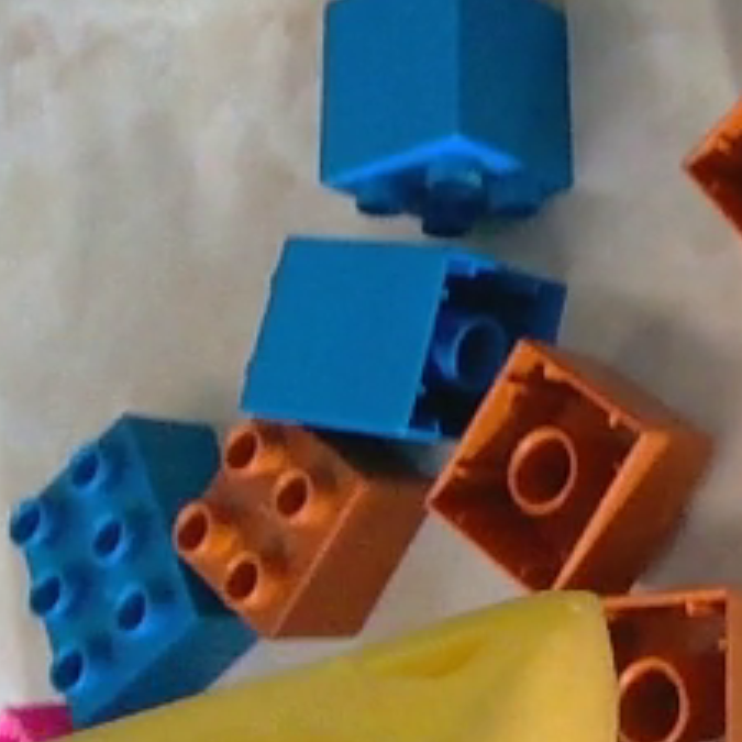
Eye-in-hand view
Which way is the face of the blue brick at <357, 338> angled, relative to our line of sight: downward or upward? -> Up
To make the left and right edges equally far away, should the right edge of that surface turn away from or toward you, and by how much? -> Turn it away from me by 46°
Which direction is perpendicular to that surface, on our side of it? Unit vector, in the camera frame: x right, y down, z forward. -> x=-0.70, y=-0.19, z=-0.68
